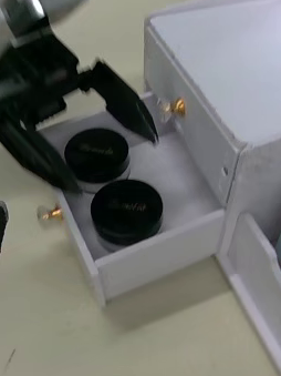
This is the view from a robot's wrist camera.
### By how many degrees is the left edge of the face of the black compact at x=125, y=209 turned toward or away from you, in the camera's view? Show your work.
Normal (right, down, forward): (-0.07, -0.59, -0.80)
Result: Away from me by 7°.

